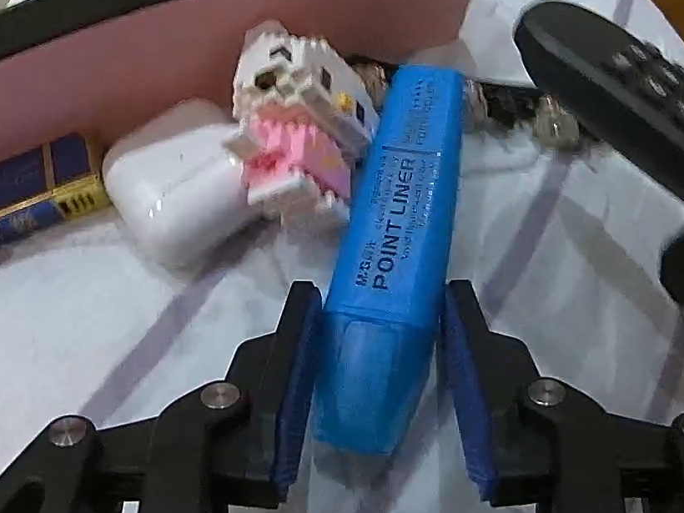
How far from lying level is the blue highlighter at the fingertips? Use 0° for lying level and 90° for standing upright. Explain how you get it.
Ends: lower <353, 451>; upper <430, 66>
Axis, upper to lower (right, down, forward): [-0.22, 0.90, -0.36]
Up: [0.05, -0.40, -0.91]
Result: 2 deg
